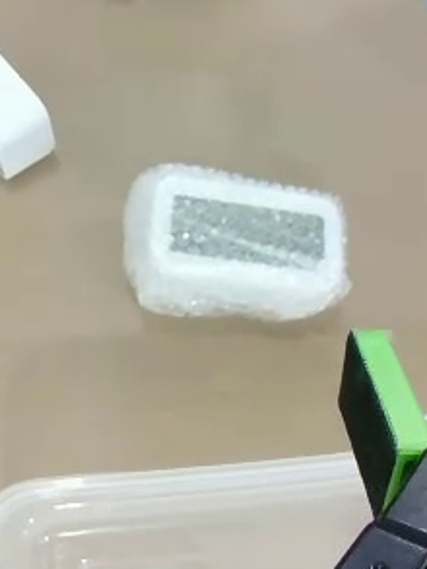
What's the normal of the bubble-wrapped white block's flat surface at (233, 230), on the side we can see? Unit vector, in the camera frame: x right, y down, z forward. x=0.24, y=-0.29, z=-0.93
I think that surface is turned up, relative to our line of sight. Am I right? yes
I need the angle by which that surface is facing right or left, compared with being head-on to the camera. right by 16 degrees
